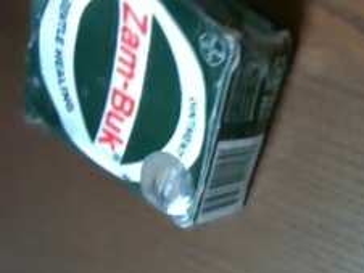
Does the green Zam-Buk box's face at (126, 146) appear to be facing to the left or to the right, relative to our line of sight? to the left
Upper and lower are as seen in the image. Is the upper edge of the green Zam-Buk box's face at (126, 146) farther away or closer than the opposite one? closer
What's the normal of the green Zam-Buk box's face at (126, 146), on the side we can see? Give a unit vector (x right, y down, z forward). x=-0.65, y=0.17, z=-0.74
